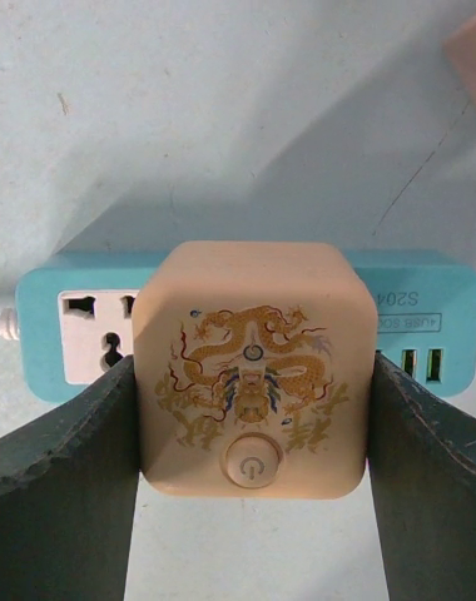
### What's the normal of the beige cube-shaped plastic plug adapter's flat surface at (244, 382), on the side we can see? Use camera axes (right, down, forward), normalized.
(-0.02, 0.23, -0.97)

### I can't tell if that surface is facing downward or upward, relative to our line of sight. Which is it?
Down.

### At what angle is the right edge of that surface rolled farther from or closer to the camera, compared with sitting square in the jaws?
Farther by 1 degree.

